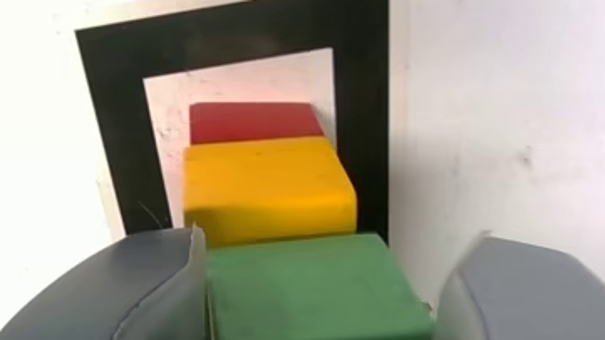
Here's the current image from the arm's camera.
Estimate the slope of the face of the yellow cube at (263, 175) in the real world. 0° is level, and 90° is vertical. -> 90 deg.
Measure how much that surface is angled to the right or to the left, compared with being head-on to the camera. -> Left by 4 deg.
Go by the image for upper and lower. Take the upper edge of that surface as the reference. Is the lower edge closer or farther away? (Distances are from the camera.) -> Closer.
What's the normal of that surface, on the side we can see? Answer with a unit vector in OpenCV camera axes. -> x=0.00, y=-0.91, z=-0.41
